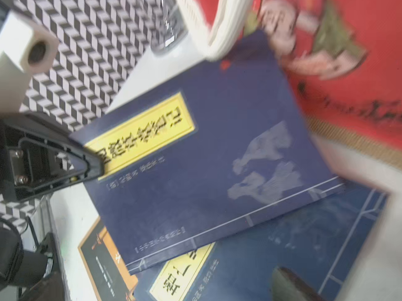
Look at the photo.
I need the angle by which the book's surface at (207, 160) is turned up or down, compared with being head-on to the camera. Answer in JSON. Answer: {"direction": "down", "degrees": 2}
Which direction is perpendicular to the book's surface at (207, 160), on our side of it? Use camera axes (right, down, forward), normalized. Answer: [0.07, -0.01, -1.00]
